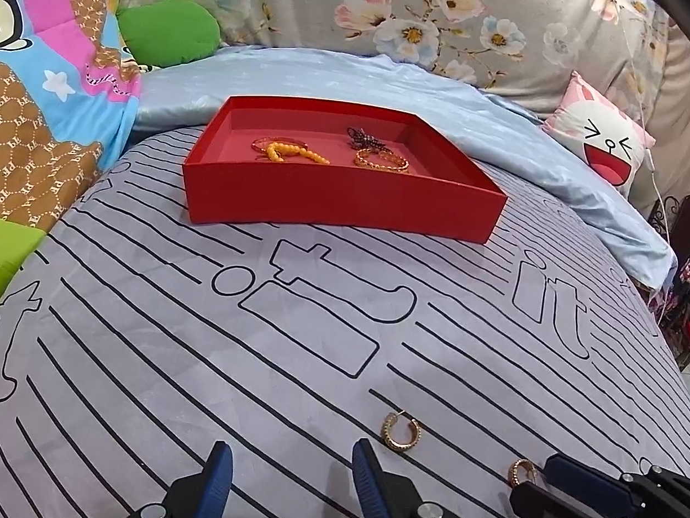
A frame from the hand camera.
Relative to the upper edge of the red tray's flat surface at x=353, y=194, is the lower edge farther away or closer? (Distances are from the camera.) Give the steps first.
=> Normal (right, down, forward): x=0.13, y=0.65, z=-0.75
Result: Farther away.
